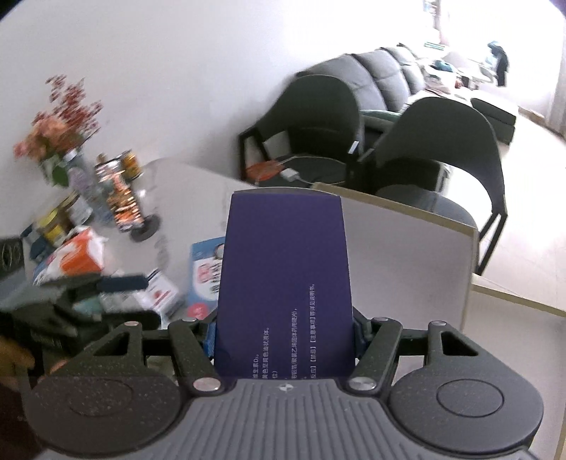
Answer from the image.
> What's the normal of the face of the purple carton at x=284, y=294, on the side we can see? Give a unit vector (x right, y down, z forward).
x=-0.03, y=-0.52, z=-0.85
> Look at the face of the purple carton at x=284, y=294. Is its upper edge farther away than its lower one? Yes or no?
yes
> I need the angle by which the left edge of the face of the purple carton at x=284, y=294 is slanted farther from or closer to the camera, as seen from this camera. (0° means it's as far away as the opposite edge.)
farther by 1°
